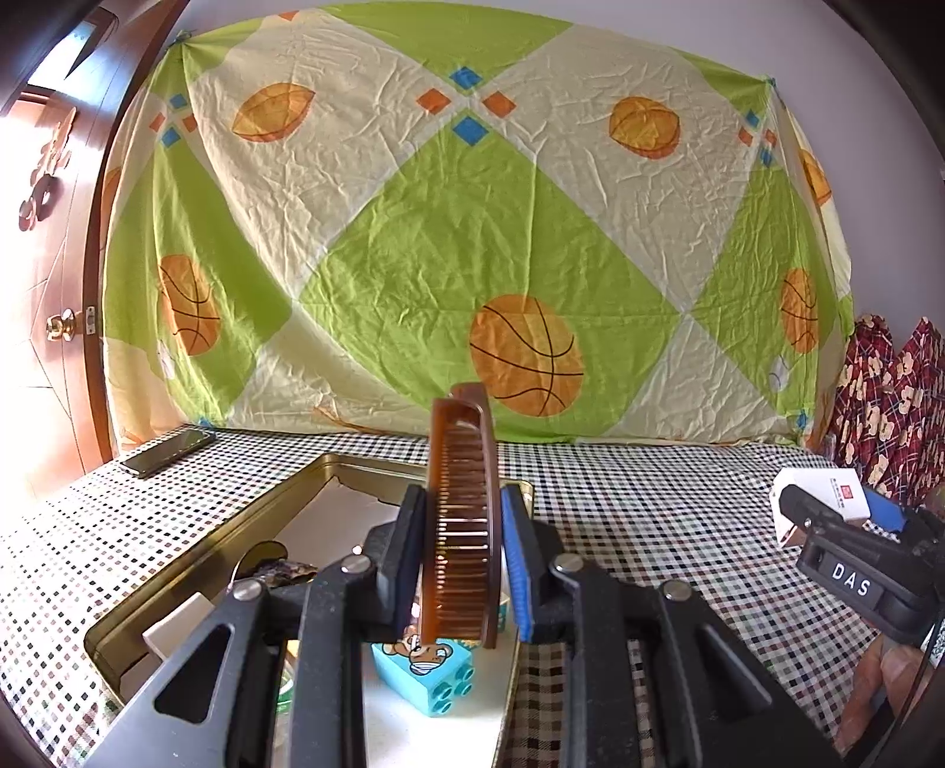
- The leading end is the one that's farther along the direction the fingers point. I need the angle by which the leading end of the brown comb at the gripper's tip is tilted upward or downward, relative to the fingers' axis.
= up by 41 degrees
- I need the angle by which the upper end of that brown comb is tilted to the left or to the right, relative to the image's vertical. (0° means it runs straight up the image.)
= 0 degrees
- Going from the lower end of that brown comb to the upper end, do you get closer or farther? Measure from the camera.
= farther
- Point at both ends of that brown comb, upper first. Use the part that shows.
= (464, 382) and (464, 648)
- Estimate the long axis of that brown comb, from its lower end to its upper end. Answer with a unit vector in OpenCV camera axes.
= [-0.01, -0.80, 0.61]
